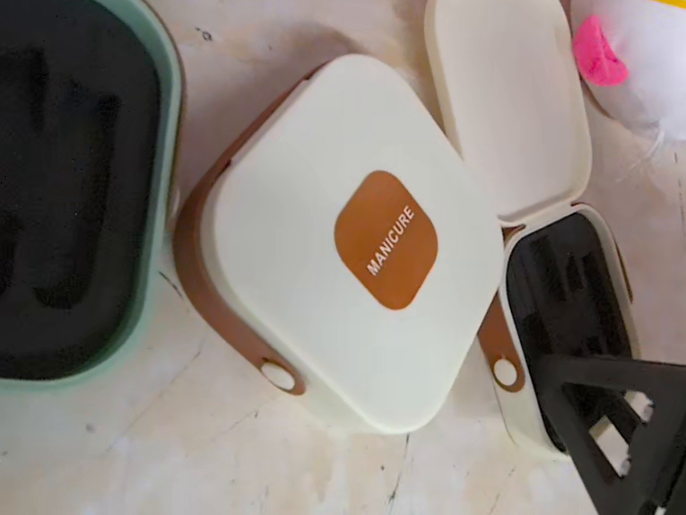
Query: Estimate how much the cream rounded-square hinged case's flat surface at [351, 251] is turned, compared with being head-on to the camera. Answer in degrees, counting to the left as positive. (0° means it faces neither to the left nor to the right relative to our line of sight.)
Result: -36
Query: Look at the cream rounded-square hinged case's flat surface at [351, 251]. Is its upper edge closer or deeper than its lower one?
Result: Deeper
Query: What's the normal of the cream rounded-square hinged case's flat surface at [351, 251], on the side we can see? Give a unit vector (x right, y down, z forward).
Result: x=0.57, y=-0.17, z=-0.80
